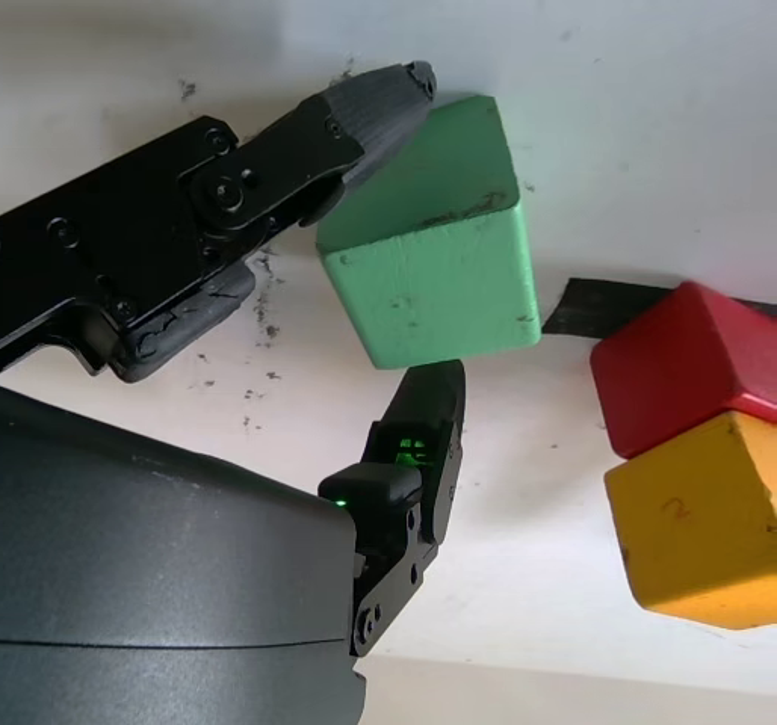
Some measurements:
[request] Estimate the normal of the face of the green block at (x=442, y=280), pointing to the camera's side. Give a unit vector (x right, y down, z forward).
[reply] x=0.01, y=0.78, z=-0.63
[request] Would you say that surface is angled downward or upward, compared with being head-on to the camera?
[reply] Down
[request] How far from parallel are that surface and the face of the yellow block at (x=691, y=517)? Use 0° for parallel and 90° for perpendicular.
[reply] 87°
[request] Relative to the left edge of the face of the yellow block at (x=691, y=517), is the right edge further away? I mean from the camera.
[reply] No
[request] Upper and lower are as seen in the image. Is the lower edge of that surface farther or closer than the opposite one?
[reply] Closer
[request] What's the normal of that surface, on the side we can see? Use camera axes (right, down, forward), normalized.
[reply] x=-0.87, y=-0.25, z=-0.42
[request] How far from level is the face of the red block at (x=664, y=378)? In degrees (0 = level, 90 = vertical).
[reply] 90°
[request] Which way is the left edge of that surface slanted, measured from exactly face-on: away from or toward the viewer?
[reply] Away
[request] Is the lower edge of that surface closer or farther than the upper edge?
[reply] Closer
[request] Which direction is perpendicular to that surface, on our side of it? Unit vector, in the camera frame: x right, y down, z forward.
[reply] x=-0.87, y=-0.29, z=-0.39
